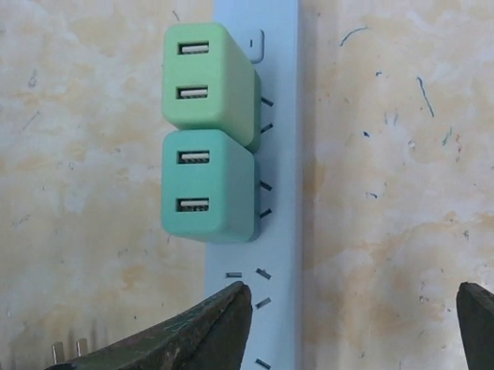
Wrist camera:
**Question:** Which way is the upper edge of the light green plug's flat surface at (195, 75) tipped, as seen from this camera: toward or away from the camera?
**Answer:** Away

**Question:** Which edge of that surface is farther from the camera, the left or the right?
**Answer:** Left

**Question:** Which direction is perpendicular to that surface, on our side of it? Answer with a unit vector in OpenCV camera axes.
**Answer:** (-0.32, -0.20, -0.93)

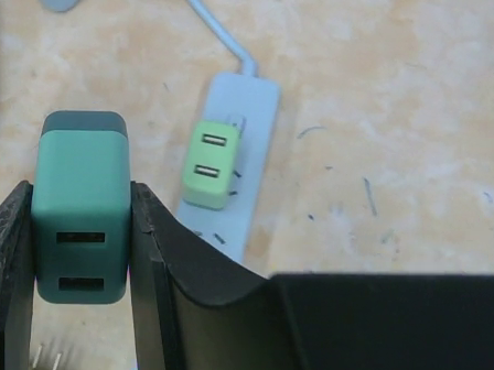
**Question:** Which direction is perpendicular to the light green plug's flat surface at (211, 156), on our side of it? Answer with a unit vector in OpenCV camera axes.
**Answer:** (0.04, -0.26, -0.96)

